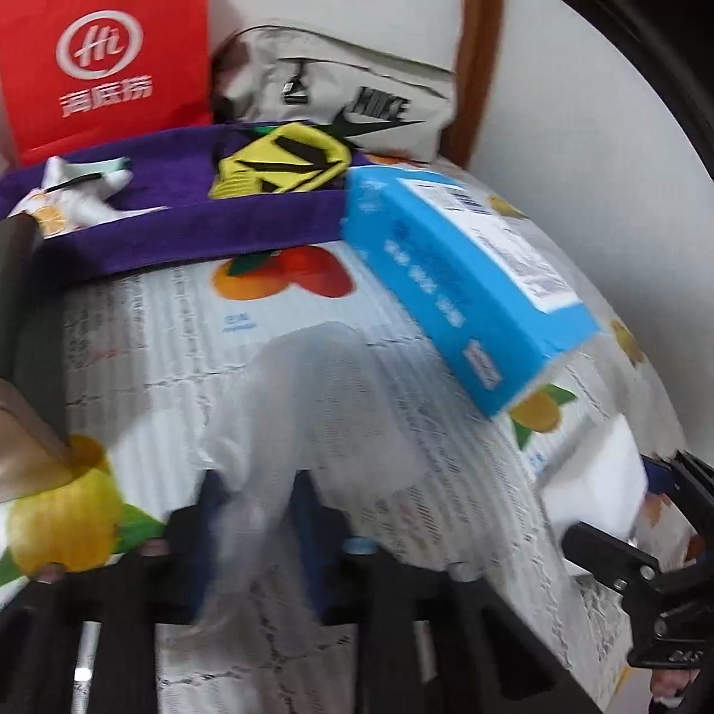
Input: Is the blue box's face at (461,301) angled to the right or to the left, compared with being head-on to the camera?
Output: to the left
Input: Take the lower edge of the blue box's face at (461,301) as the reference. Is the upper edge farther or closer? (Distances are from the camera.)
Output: closer
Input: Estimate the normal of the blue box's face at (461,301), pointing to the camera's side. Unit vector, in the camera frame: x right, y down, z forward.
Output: x=-0.84, y=0.28, z=-0.46
